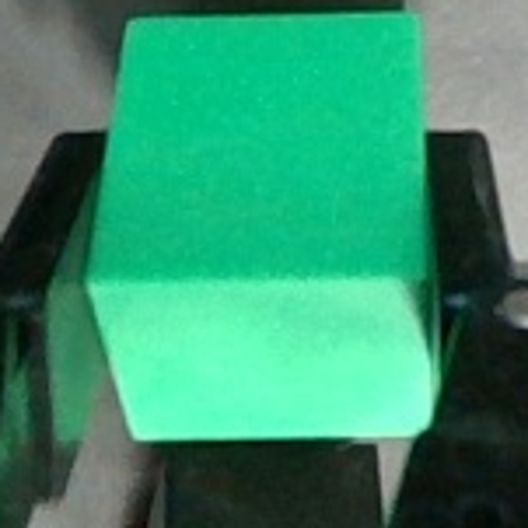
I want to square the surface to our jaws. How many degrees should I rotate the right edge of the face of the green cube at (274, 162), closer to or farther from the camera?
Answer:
0 degrees
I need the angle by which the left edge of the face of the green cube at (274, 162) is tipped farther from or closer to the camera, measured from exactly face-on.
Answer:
farther by 4 degrees
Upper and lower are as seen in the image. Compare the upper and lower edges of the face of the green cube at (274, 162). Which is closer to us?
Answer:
lower
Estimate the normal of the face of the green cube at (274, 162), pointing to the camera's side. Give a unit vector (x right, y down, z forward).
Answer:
x=-0.06, y=-0.50, z=-0.86
